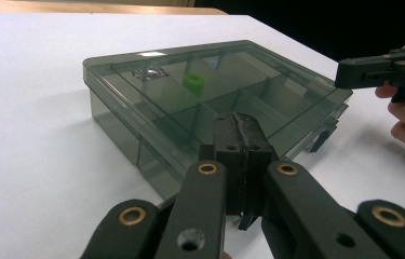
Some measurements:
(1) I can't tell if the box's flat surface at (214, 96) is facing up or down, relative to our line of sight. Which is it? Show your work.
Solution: Normal (right, down, forward): x=0.22, y=-0.77, z=-0.60
Result: up
